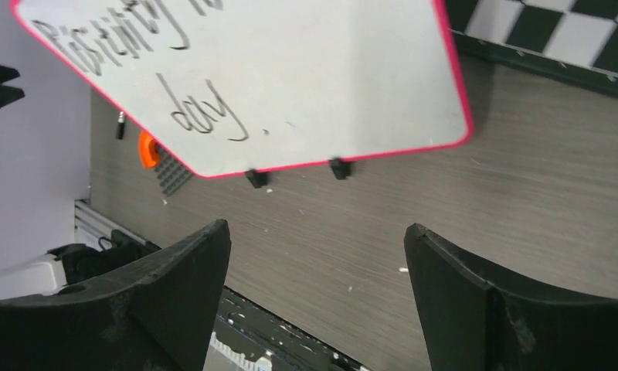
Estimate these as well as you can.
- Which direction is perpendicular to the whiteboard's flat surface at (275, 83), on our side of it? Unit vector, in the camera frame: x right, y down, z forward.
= [-0.30, 0.80, -0.53]
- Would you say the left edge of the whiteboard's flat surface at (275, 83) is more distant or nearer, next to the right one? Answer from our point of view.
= More distant
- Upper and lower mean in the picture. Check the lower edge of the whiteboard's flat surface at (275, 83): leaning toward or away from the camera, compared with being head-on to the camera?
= Away
